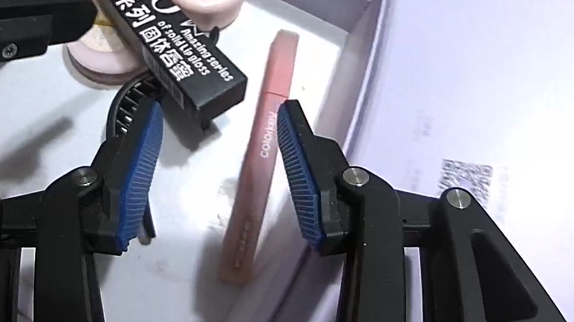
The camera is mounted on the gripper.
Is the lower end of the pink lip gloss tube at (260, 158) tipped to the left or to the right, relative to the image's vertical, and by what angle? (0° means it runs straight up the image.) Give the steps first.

Ends: lower (228, 283); upper (285, 30)
Result: 13° left

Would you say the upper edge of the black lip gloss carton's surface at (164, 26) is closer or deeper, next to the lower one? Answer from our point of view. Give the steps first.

Normal (right, down, forward): [0.22, -0.38, -0.90]
Result: deeper

